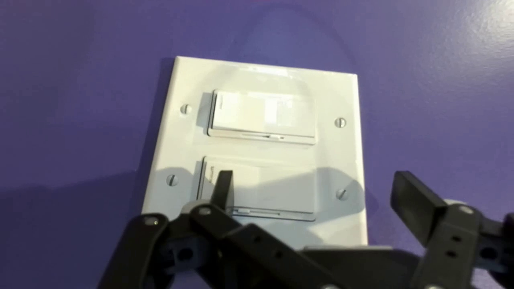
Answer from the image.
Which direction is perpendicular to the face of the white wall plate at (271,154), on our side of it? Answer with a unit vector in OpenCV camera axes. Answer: [0.03, -0.38, -0.92]
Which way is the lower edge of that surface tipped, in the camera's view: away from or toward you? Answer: toward
